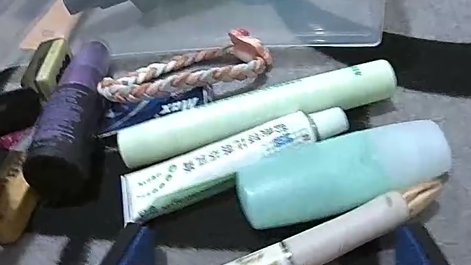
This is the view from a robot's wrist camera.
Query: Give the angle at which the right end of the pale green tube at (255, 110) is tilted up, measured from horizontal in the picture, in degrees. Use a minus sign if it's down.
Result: 16
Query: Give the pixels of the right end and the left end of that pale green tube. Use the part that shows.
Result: (394, 71) and (118, 151)
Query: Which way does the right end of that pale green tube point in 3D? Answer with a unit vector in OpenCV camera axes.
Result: x=0.96, y=-0.28, z=-0.05
